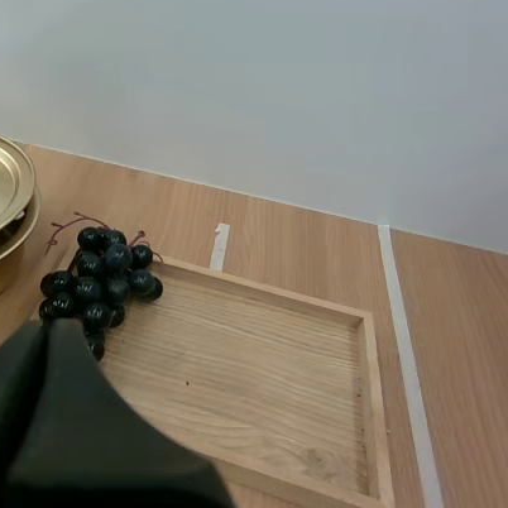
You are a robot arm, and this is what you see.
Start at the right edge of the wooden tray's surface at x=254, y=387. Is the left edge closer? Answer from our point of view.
Yep
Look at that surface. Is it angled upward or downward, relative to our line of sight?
Up
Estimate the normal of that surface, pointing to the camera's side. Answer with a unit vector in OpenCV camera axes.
[0.25, -0.69, -0.68]
